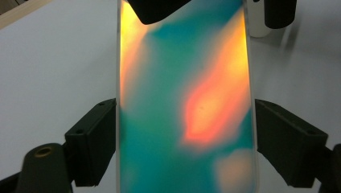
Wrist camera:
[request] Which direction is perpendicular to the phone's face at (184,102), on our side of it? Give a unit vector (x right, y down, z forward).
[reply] [0.01, -0.10, -0.99]
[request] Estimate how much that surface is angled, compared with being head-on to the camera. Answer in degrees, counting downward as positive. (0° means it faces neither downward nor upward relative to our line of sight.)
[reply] -4
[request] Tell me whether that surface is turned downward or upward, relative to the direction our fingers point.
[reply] upward
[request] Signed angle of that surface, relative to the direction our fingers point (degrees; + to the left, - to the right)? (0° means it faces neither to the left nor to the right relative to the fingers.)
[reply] -1
